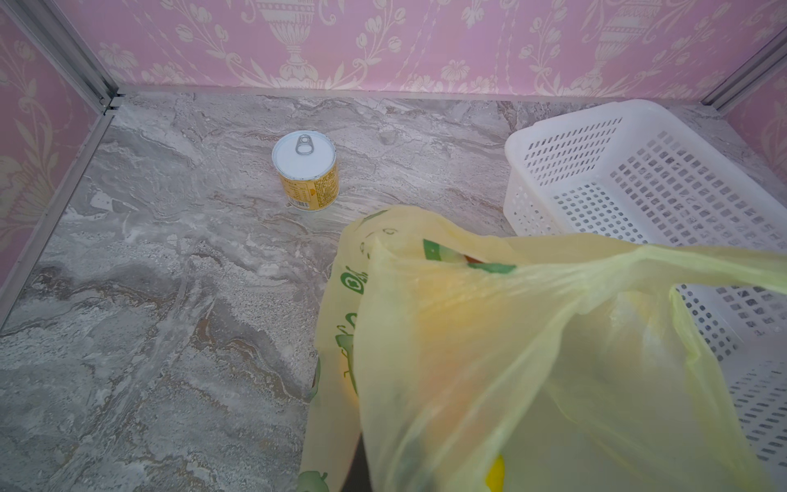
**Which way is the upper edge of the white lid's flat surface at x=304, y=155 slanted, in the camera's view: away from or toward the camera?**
Away.

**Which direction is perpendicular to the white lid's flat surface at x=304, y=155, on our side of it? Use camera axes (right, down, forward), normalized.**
[0.12, -0.46, -0.88]

